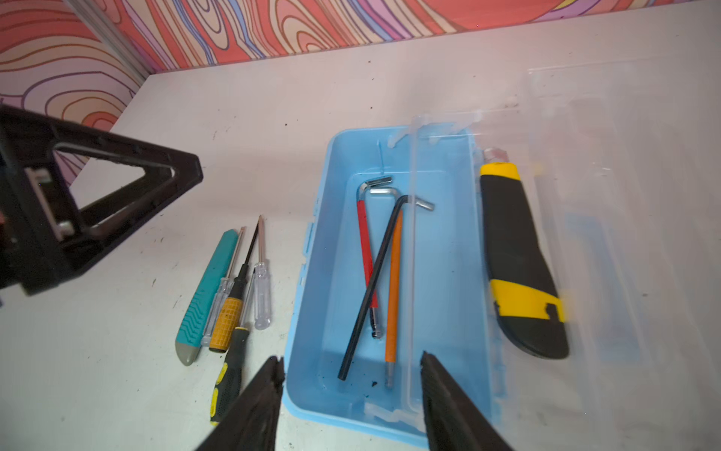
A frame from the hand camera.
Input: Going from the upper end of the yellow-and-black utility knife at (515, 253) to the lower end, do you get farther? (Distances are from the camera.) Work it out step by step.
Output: Ends: lower (539, 358); upper (494, 161)
Axis, upper to lower (right, down, forward): x=-0.07, y=0.87, z=-0.48
Result: No.
